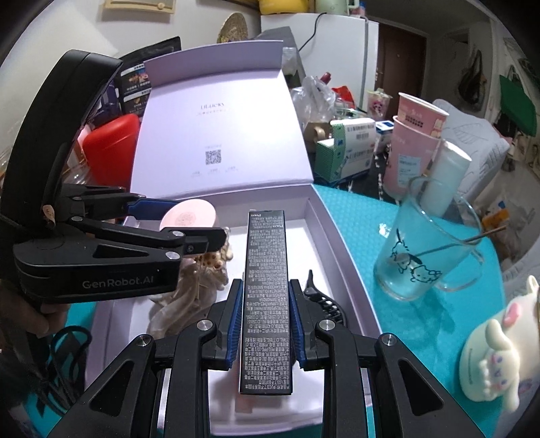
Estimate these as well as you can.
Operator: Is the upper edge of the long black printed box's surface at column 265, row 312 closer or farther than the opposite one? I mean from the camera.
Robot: farther
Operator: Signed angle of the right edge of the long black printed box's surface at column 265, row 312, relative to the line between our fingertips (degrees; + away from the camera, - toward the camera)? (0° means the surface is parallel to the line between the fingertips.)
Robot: -3
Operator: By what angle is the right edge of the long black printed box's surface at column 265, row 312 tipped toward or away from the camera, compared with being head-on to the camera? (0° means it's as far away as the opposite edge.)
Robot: 3 degrees toward
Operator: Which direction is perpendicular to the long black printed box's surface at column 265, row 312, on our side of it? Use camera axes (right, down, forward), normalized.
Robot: [-0.04, -0.67, -0.74]
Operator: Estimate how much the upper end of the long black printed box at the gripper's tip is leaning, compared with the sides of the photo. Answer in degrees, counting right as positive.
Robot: 1
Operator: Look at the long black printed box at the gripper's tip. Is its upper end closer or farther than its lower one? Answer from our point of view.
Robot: farther
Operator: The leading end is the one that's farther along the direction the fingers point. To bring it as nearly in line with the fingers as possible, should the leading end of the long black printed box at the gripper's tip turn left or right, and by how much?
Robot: turn it 1 degree left
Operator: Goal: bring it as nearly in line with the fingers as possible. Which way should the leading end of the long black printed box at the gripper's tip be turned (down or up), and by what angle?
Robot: turn it 36 degrees down
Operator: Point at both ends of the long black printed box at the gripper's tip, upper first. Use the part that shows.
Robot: column 267, row 210 and column 263, row 394
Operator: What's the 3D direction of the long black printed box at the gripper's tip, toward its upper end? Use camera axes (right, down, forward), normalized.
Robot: [0.00, -0.74, 0.67]
